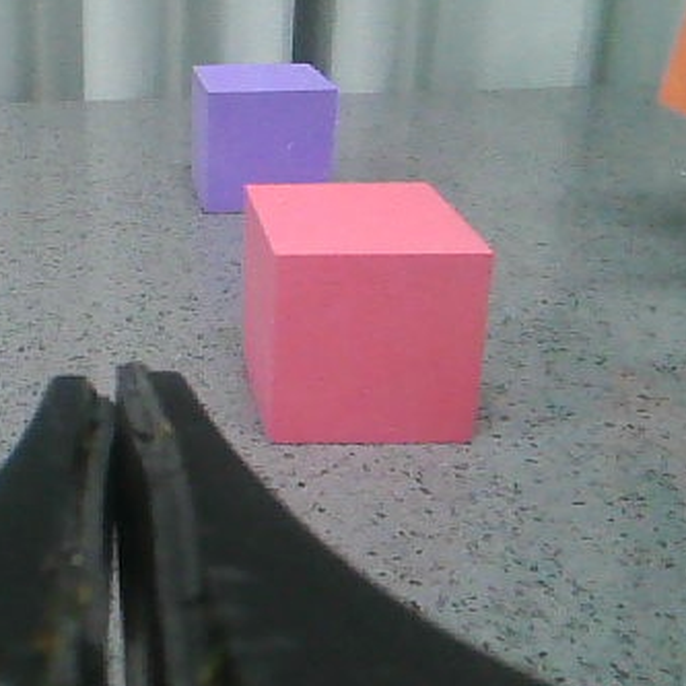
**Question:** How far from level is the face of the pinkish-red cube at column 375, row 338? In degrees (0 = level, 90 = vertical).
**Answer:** 89 degrees

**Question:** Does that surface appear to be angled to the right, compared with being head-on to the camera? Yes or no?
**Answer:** yes

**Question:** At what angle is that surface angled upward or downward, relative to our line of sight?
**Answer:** 29 degrees down

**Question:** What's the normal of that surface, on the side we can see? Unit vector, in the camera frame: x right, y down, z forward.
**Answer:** [0.20, 0.47, -0.86]

